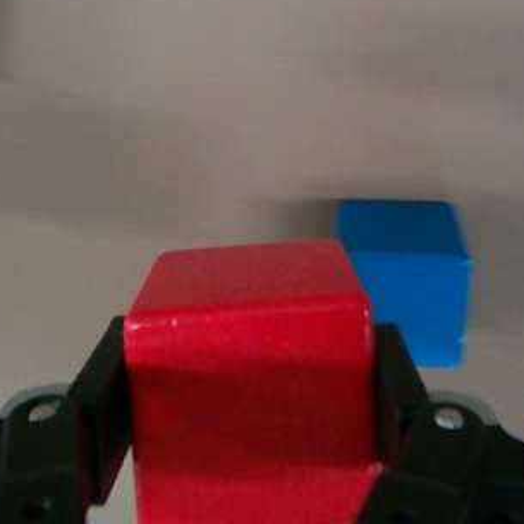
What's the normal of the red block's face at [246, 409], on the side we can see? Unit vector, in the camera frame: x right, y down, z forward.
[-0.02, 0.29, -0.96]
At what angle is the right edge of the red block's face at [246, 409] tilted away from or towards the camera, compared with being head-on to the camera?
towards the camera by 3°
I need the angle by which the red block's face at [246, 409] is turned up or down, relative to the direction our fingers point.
up by 2°
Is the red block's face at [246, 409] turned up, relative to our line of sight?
no
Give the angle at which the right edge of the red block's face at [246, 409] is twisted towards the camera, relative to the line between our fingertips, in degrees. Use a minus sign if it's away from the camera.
-2
